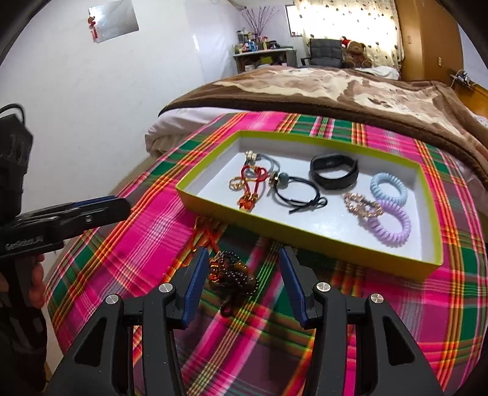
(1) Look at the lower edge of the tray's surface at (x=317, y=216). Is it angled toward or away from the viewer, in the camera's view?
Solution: Toward
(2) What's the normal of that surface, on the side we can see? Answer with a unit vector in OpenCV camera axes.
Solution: (-0.19, -0.70, -0.69)
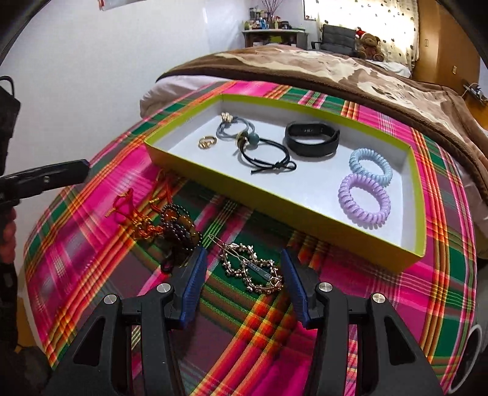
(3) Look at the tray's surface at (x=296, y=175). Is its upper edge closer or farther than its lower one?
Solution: Farther
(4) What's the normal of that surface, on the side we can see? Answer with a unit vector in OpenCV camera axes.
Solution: (-0.09, -0.63, -0.77)
